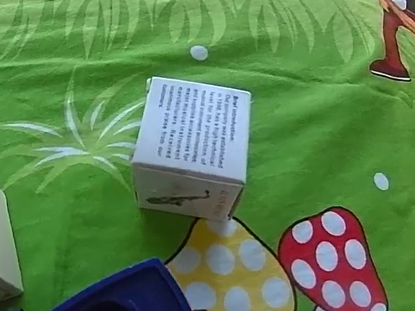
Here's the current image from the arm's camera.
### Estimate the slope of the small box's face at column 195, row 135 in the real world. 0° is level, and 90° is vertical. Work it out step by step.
Normal (right, down, forward): (0.12, -0.47, -0.87)
Up: (0.14, -0.50, -0.85)
Result: 2°

